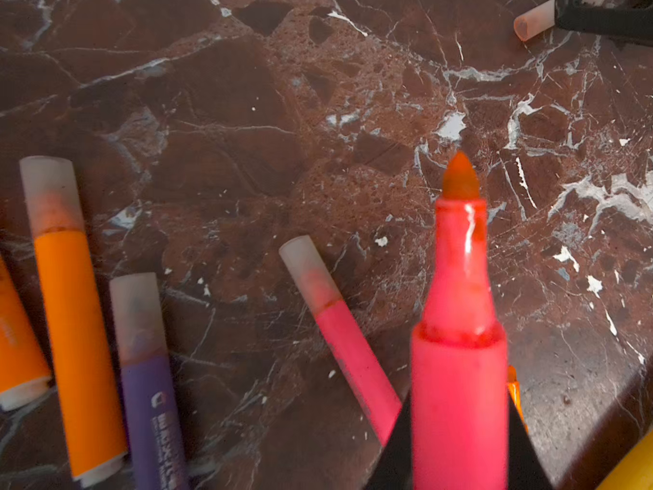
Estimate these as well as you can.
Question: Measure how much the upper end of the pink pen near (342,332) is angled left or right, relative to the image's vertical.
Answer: Left by 28°

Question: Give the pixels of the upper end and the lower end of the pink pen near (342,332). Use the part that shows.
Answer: (291,239) and (396,433)

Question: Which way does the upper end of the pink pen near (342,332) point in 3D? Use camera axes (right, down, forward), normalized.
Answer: [-0.48, -0.85, 0.22]

